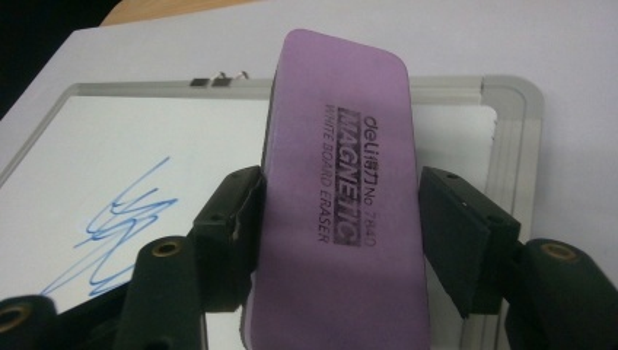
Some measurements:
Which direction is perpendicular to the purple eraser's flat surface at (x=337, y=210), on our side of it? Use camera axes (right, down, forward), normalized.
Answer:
[0.18, -0.39, -0.91]
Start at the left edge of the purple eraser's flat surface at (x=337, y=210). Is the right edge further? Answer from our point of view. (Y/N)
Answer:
Y
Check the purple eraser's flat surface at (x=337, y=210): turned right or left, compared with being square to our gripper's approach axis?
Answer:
Right.
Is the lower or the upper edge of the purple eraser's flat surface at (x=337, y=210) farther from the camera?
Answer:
The upper edge.
